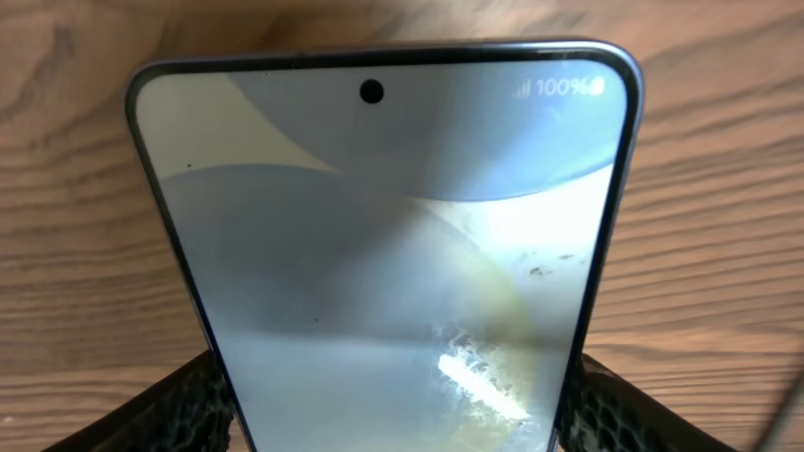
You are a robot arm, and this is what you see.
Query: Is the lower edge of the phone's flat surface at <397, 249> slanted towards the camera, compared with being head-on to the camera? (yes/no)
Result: no
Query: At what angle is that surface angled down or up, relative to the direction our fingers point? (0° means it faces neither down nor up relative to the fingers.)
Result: 4 degrees down
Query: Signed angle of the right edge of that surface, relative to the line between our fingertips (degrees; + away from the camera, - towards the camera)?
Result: -2
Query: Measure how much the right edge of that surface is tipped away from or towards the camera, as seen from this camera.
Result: 3 degrees towards
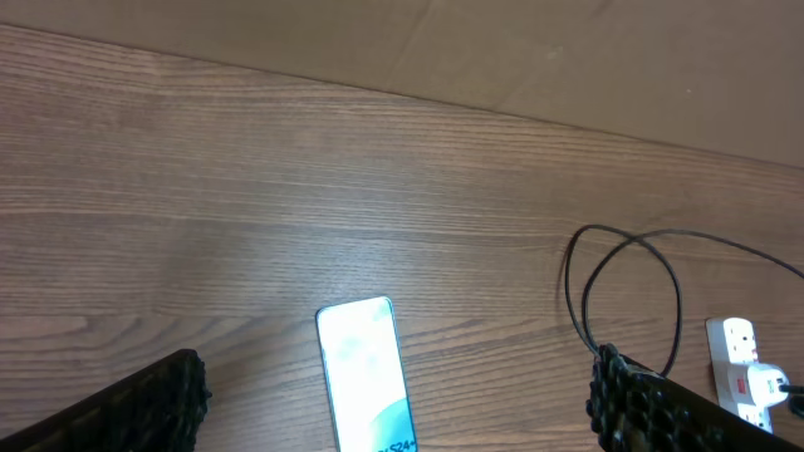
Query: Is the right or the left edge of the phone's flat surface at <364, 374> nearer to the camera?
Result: left
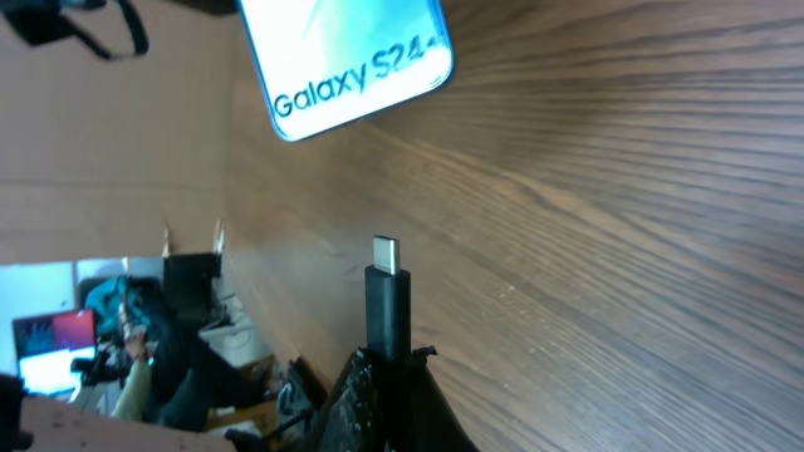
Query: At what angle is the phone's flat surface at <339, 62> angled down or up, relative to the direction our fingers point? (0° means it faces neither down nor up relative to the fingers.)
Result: 14 degrees up
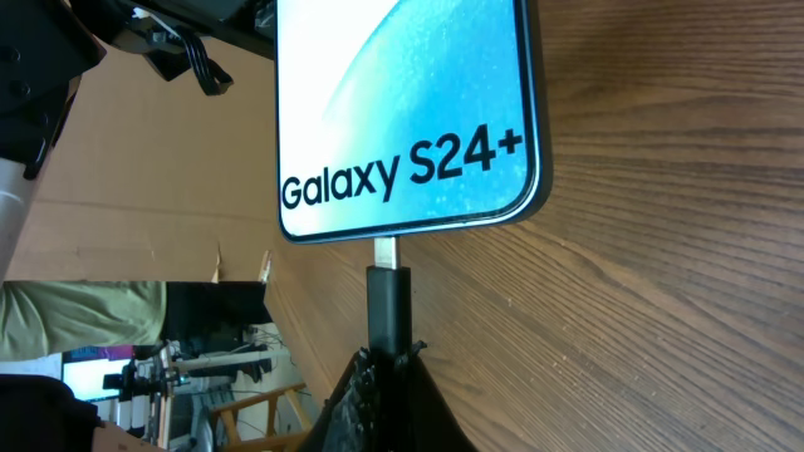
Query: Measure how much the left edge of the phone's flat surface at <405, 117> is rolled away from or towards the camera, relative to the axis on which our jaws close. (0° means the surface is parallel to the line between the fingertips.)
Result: 37 degrees away
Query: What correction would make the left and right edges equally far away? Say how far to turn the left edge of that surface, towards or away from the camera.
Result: turn it 38 degrees towards the camera
